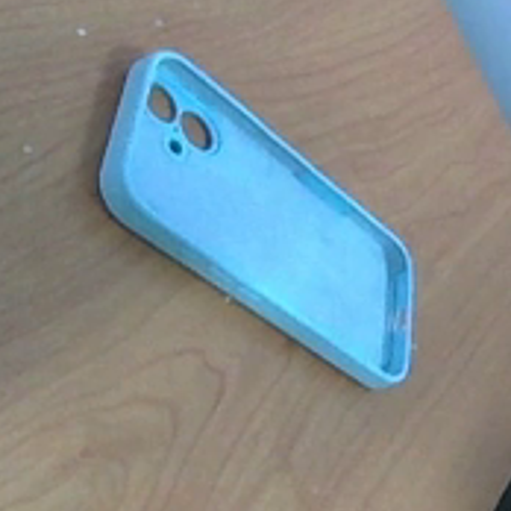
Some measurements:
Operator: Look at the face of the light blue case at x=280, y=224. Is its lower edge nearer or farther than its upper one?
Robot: Nearer
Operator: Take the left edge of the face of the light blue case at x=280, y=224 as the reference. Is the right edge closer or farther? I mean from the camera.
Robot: Farther
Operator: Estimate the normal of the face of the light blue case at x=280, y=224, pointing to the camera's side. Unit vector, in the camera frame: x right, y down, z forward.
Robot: [0.74, -0.34, -0.58]
